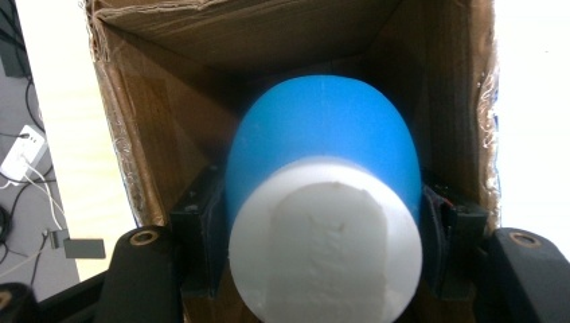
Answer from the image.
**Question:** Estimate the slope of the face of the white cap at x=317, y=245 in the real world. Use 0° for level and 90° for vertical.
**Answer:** 4°

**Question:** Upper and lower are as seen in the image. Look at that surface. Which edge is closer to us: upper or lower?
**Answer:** the upper edge

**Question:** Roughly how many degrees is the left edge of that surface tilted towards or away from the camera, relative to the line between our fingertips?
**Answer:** 5° away from the camera

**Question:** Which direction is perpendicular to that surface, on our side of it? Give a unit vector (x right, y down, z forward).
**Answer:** x=-0.09, y=0.10, z=-0.99

